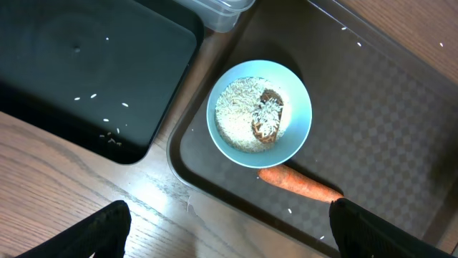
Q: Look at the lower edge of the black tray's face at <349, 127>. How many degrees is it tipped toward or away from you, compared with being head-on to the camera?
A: Away from me by 3°.
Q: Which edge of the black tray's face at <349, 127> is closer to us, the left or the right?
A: The left edge.
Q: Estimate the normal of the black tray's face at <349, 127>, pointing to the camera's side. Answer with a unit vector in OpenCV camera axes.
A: x=0.11, y=0.05, z=-0.99
